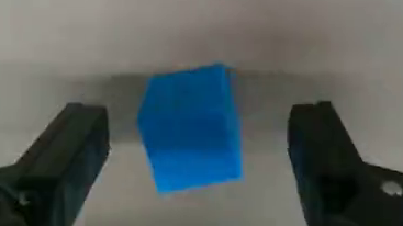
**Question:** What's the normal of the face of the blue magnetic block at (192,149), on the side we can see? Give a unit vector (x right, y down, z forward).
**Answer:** (-0.06, 0.50, -0.86)

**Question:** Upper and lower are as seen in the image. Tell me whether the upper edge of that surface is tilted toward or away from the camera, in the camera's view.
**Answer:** toward the camera

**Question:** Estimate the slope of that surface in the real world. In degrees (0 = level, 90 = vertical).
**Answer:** 1 degree

